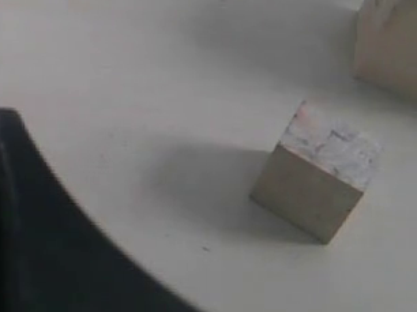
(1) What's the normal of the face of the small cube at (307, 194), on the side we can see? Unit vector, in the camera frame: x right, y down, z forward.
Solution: x=-0.41, y=0.57, z=-0.71
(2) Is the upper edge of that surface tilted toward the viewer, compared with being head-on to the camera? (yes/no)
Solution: yes
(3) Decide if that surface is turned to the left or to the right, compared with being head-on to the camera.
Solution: to the left
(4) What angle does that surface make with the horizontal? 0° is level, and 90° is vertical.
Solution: 90 degrees
